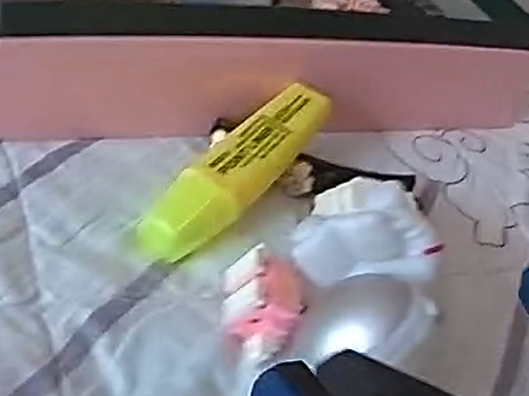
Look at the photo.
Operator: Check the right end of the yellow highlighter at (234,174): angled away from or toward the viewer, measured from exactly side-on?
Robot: Away from the viewer
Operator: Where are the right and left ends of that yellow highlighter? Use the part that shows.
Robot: (323,91) and (142,254)
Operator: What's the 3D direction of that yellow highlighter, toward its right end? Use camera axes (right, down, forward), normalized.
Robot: (0.56, -0.52, 0.64)
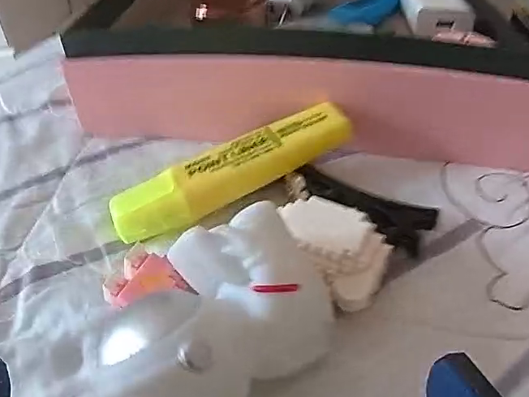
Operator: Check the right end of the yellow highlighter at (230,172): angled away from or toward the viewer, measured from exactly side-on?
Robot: Away from the viewer
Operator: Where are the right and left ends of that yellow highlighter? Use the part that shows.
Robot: (346,112) and (115,232)
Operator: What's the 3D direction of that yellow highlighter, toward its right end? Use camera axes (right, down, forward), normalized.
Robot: (0.87, -0.46, 0.18)
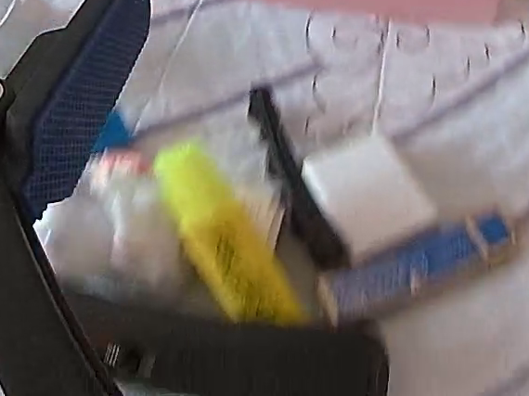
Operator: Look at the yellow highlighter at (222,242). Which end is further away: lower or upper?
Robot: The lower end
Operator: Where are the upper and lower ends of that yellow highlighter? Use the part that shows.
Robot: (173,146) and (278,334)
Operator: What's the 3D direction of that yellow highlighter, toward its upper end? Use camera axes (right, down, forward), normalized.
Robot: (-0.41, -0.88, -0.23)
